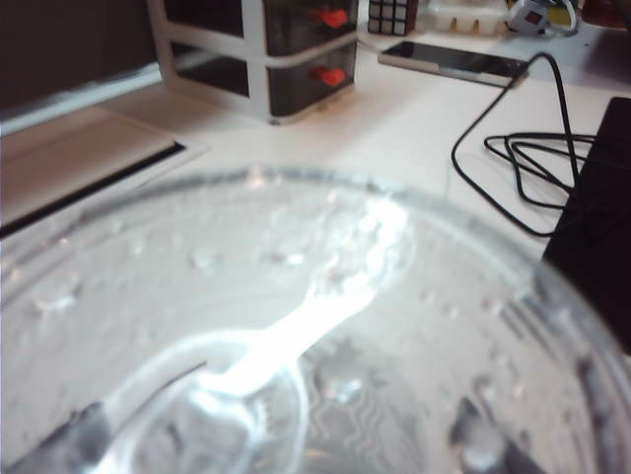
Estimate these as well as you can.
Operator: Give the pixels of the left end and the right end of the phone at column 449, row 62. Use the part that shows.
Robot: column 379, row 50 and column 524, row 75
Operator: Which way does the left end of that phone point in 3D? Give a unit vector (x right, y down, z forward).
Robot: x=-0.87, y=-0.31, z=0.38
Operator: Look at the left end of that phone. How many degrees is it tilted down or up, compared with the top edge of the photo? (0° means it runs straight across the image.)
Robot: Up by 10°
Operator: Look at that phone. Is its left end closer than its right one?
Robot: No
